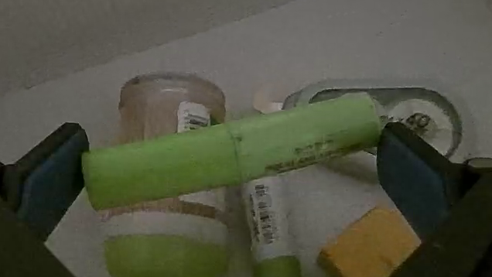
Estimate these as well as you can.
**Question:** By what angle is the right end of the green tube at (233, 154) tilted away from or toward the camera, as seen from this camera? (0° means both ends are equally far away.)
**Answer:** away by 7°

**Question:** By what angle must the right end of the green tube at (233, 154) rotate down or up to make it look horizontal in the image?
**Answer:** turn it down by 13°

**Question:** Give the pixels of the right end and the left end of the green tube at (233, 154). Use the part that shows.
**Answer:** (379, 115) and (85, 185)

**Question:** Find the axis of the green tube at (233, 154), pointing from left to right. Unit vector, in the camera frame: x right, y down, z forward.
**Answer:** [0.96, -0.23, 0.13]

